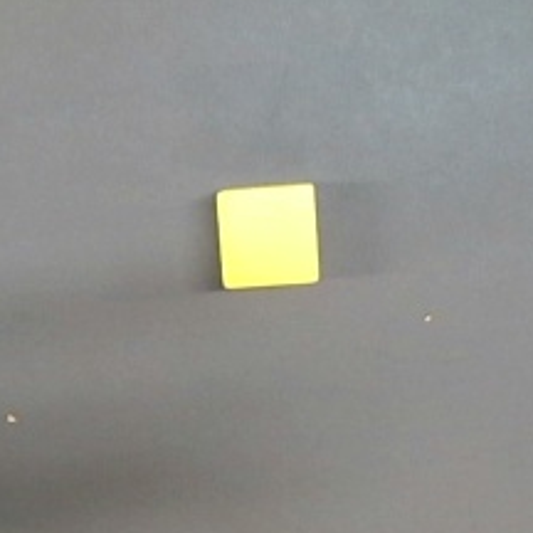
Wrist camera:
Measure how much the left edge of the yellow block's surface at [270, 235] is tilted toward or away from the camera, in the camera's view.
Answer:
away by 2 degrees
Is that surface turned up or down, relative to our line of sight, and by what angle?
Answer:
down by 3 degrees
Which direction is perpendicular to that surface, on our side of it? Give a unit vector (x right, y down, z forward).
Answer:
x=-0.04, y=0.09, z=-0.99
